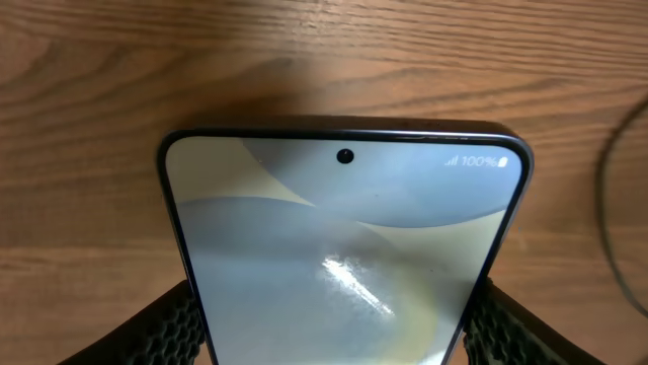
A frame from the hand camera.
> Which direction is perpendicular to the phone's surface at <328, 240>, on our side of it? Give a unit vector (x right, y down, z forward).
[-0.01, 0.53, -0.85]
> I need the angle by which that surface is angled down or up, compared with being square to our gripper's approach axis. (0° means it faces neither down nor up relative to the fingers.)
6 degrees down
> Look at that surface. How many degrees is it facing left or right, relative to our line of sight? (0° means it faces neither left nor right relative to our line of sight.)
0 degrees
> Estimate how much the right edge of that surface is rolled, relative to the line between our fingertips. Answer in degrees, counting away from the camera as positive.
0
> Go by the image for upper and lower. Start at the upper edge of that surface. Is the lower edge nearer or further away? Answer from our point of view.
Further away
